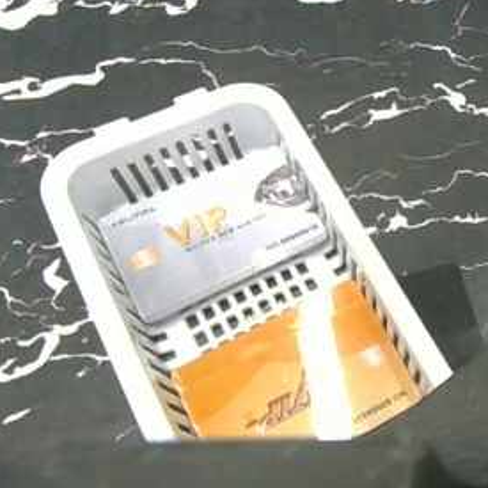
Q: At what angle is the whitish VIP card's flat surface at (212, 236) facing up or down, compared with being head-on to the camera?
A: 25 degrees up
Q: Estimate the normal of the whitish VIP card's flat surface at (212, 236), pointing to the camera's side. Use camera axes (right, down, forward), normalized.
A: [-0.19, -0.40, -0.90]
